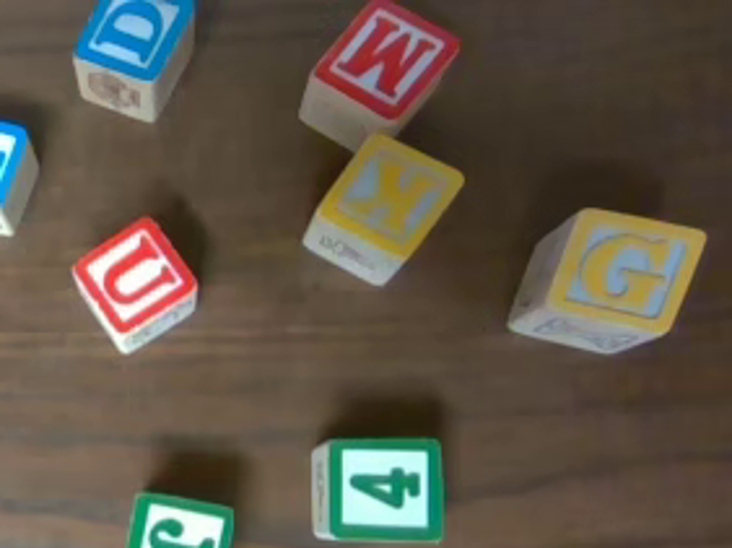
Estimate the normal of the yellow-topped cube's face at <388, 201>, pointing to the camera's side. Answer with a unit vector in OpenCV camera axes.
(0.17, -0.25, -0.95)
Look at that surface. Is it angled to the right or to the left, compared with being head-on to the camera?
to the right
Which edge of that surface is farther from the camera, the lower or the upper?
the upper edge
